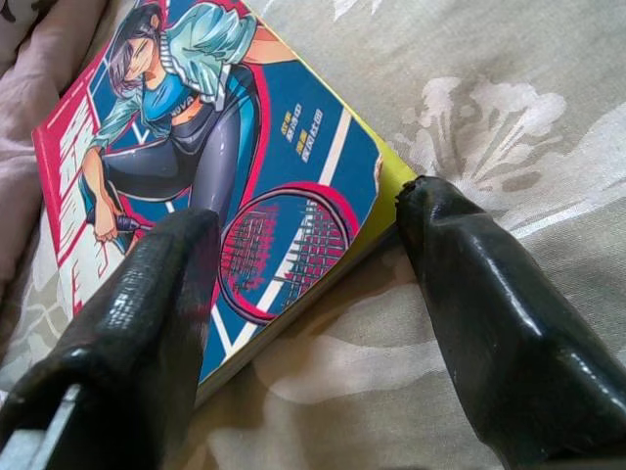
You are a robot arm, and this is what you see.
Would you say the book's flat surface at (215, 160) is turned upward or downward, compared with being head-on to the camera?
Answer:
up
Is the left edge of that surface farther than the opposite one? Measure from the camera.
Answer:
yes
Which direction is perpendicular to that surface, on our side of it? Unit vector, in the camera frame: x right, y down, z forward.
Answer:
(-0.55, -0.22, -0.81)
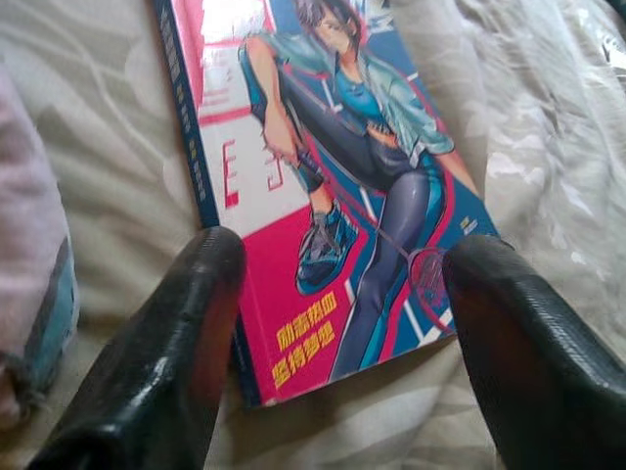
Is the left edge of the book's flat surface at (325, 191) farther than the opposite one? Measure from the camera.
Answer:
no
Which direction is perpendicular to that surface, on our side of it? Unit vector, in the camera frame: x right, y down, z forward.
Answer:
(0.54, -0.33, -0.78)
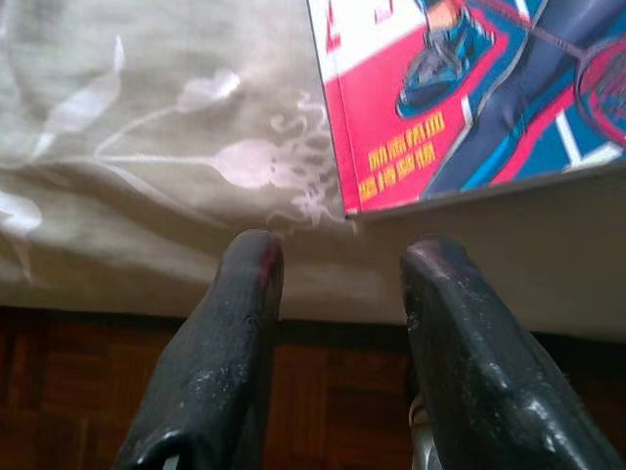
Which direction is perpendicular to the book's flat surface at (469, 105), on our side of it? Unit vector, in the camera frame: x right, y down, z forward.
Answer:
(-0.50, -0.14, -0.86)
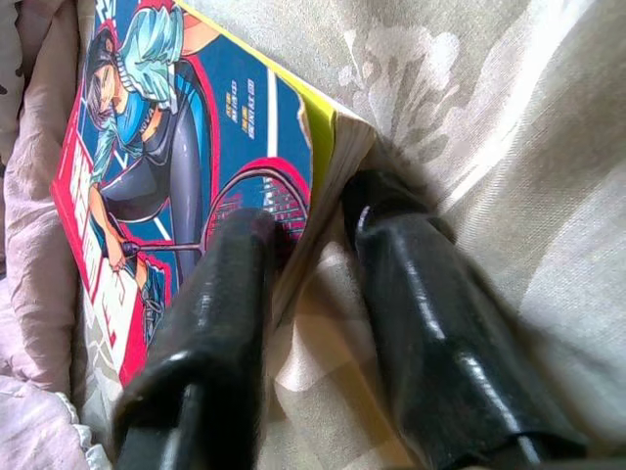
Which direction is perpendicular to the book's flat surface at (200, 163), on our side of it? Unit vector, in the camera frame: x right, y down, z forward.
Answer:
(-0.73, 0.02, -0.69)
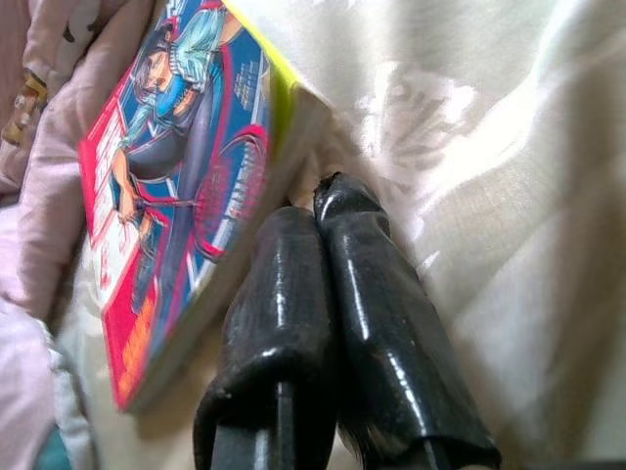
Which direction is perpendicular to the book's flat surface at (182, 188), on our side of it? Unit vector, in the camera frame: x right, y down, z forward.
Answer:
(-0.71, -0.19, -0.68)
